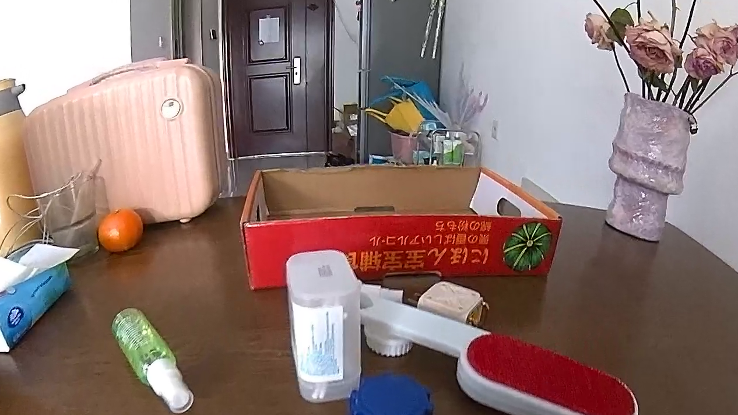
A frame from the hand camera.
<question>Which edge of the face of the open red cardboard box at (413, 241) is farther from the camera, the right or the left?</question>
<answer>right</answer>
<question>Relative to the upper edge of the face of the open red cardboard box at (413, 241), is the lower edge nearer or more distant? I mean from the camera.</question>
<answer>more distant</answer>
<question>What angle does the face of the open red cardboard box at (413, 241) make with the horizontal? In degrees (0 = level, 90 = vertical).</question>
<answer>88°</answer>
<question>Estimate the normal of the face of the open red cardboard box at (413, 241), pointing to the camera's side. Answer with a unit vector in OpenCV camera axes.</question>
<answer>x=0.16, y=0.35, z=-0.92</answer>
